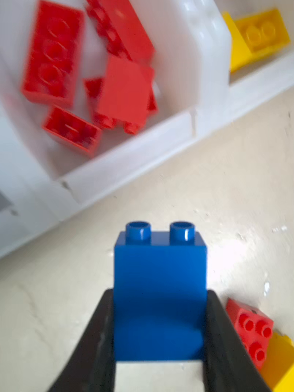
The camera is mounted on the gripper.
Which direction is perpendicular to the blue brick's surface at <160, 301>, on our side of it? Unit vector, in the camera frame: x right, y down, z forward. x=-0.04, y=0.15, z=-0.99
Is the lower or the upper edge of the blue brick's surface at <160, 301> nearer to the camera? upper
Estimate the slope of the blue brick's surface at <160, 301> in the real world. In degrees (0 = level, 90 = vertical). 13°
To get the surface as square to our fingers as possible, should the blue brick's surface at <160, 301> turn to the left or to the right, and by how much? turn it 1° left
